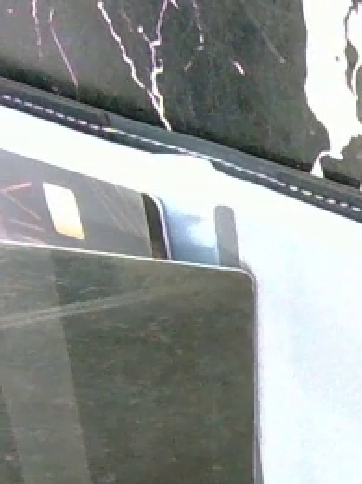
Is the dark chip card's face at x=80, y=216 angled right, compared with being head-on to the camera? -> Nope
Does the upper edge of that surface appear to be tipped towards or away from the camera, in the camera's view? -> Towards the camera
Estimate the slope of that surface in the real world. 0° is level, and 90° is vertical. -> 2 degrees
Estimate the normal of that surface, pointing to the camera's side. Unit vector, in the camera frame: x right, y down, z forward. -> (-0.74, 0.28, -0.61)
